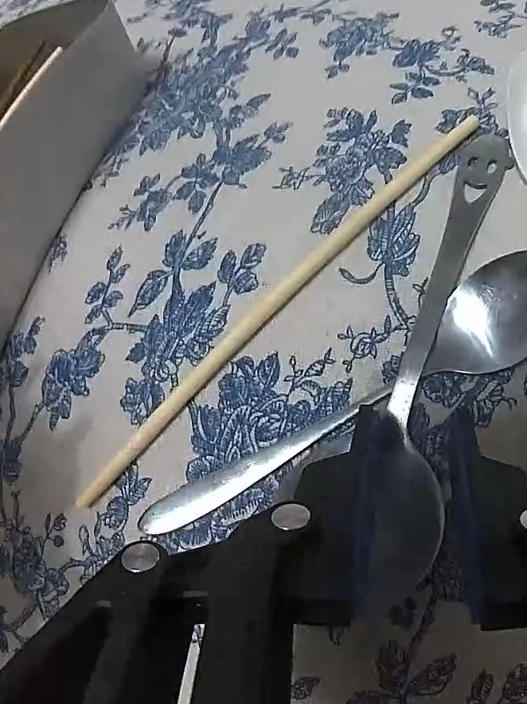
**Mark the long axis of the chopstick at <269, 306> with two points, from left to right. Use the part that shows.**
<81, 509> and <476, 118>

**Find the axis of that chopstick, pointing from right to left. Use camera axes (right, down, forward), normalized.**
[-0.70, 0.71, -0.05]

